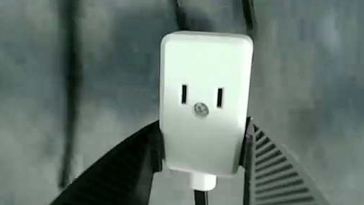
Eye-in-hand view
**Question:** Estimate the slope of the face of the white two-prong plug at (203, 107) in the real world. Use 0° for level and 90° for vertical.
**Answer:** 21 degrees

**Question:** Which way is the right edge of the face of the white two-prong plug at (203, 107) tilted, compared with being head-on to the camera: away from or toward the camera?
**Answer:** toward

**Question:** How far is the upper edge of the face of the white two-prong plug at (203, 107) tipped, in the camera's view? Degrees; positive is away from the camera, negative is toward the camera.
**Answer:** -24

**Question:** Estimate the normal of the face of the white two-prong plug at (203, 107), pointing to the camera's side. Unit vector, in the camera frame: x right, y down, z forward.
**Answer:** [-0.25, 0.39, -0.89]

